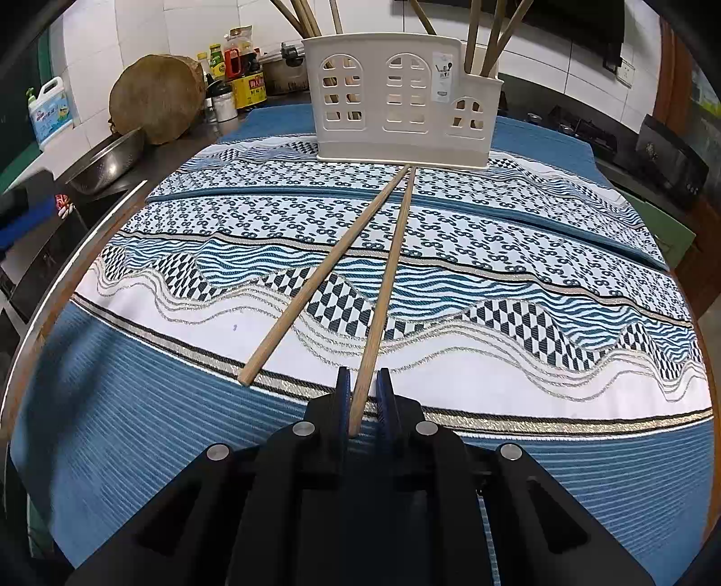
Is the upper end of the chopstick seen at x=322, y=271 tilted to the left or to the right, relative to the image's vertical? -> To the right.
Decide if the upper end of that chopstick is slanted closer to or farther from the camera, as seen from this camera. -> Farther from the camera.
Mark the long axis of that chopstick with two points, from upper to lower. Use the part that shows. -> x=409, y=165 and x=242, y=383
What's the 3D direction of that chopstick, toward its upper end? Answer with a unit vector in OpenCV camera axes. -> x=0.45, y=-0.72, z=0.52
